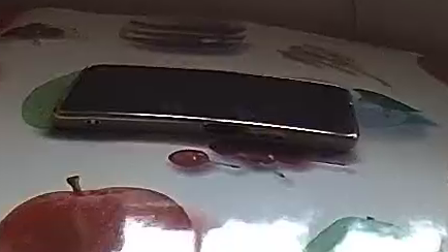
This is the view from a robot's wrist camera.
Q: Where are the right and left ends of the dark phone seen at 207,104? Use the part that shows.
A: 360,123 and 55,97
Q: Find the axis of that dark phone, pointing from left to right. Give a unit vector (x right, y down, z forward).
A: [0.99, 0.13, -0.05]
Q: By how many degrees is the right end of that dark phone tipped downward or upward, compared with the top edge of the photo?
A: 5° down.
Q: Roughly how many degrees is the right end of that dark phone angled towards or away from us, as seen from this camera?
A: 5° towards.
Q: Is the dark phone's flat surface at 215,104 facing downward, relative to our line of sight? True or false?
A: False.
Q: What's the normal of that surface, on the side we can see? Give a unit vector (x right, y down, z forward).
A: [0.09, -0.88, -0.46]
